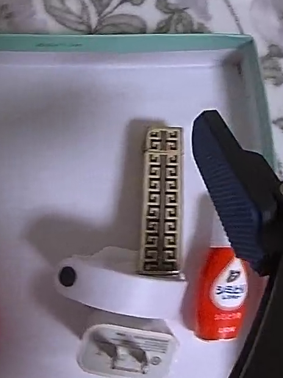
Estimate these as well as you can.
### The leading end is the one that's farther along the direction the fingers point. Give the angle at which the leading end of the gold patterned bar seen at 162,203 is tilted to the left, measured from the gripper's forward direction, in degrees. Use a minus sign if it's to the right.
-8

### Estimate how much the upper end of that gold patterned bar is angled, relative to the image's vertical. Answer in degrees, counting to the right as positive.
2

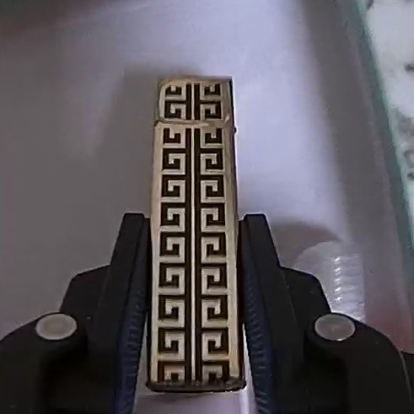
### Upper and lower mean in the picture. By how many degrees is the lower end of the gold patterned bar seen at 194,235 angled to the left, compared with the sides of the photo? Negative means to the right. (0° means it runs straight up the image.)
0

